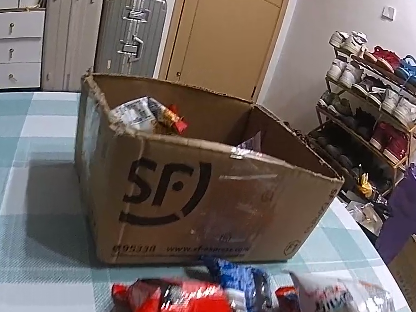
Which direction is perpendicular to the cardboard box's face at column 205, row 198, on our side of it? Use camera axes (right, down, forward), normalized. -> (0.36, 0.49, -0.79)
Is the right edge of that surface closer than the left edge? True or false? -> false
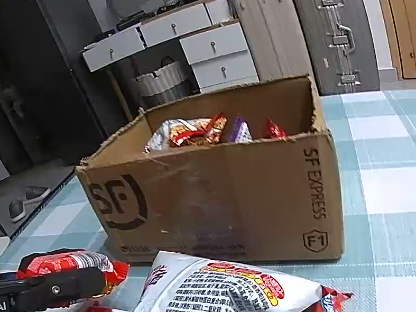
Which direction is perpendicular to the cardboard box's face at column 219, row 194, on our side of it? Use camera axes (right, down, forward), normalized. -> (-0.29, 0.46, -0.84)
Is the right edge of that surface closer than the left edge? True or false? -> true
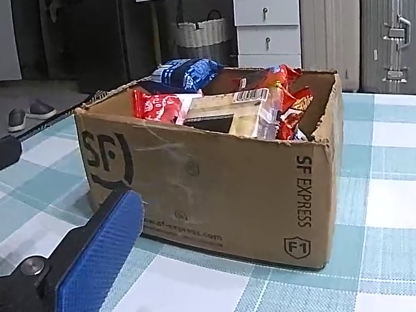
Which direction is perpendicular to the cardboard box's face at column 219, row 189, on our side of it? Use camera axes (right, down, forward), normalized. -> (-0.44, 0.45, -0.78)
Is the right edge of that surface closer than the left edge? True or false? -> true
